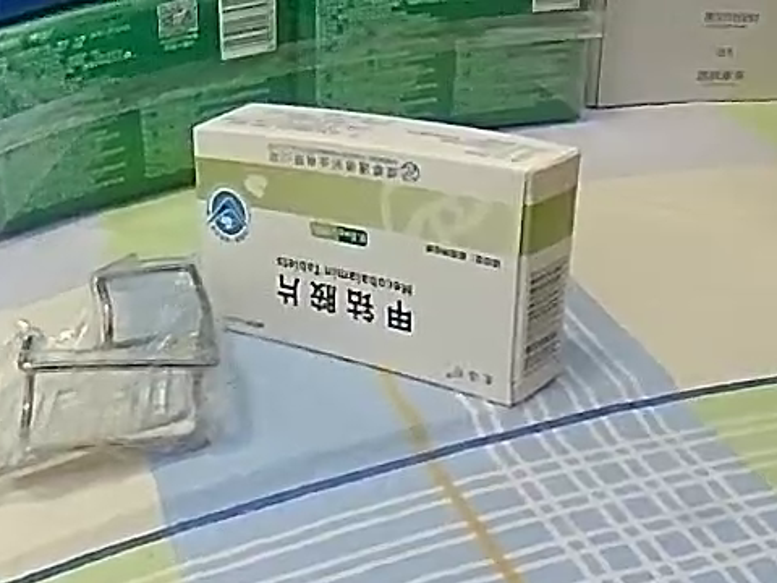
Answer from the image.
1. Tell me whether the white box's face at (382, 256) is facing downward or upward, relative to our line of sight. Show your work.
Normal (right, down, forward): x=-0.63, y=0.34, z=-0.70
Result: down
